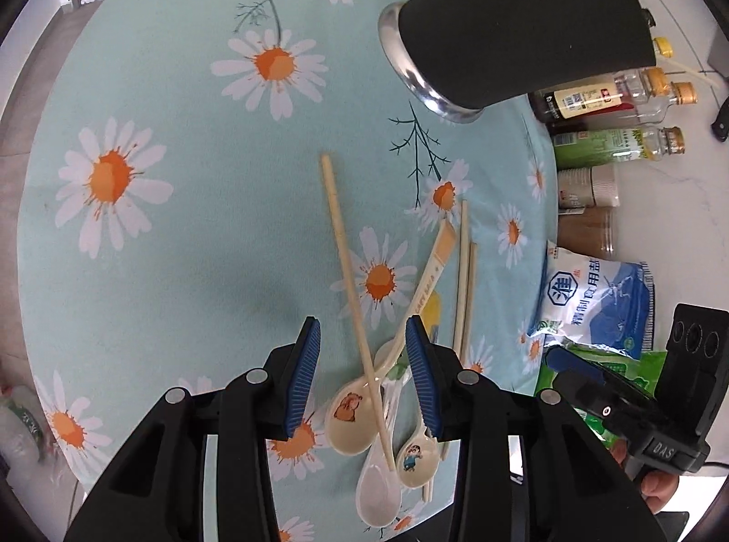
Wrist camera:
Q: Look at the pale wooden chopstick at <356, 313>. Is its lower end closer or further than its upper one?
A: further
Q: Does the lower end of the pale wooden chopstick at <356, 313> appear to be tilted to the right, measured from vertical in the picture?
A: yep
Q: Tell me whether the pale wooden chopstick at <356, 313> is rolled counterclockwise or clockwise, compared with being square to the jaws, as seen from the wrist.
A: counterclockwise
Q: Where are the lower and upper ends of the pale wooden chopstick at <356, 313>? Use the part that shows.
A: <393, 470> and <324, 153>
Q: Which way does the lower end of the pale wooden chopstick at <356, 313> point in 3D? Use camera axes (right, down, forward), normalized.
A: (0.19, 0.97, 0.15)
